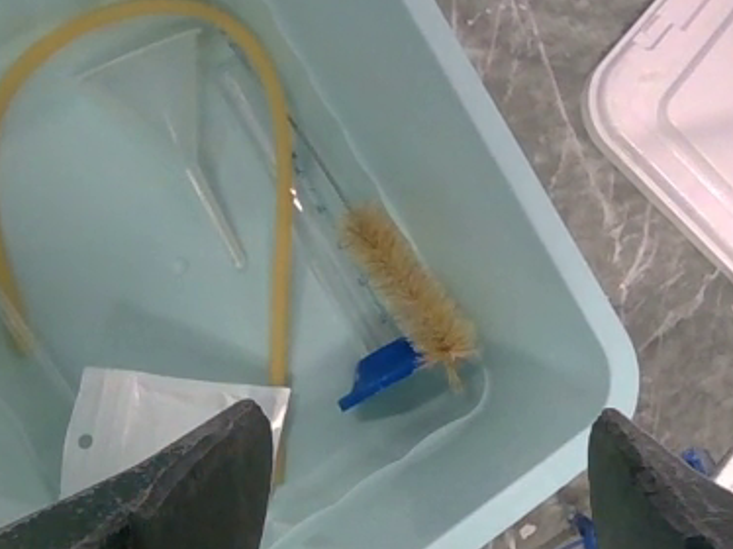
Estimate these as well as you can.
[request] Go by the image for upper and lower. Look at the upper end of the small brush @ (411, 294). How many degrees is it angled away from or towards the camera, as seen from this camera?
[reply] away by 17 degrees
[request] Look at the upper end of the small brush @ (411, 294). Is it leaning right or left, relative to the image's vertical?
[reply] left
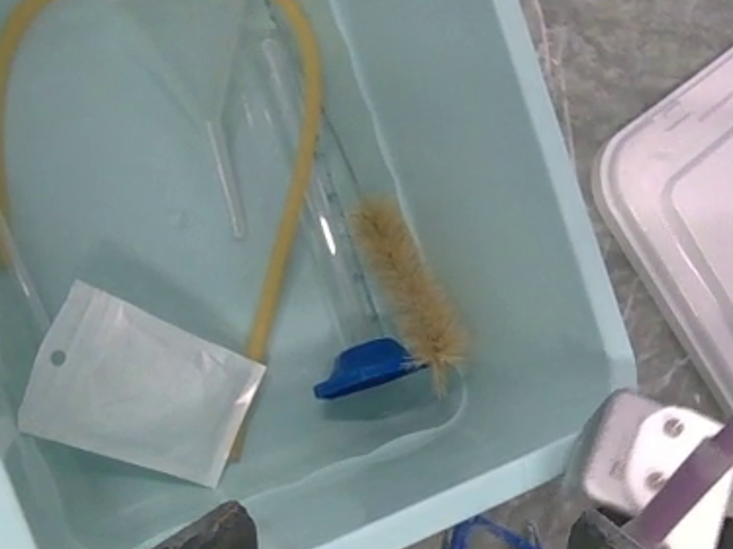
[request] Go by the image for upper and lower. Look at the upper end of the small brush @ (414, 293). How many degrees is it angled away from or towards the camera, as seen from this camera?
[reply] away by 22 degrees
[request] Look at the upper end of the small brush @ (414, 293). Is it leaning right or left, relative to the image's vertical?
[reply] left
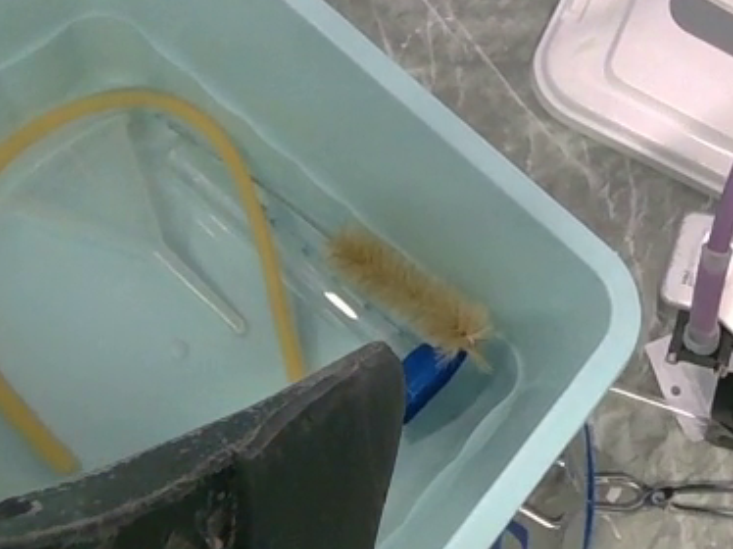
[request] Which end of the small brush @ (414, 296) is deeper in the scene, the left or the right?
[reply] left
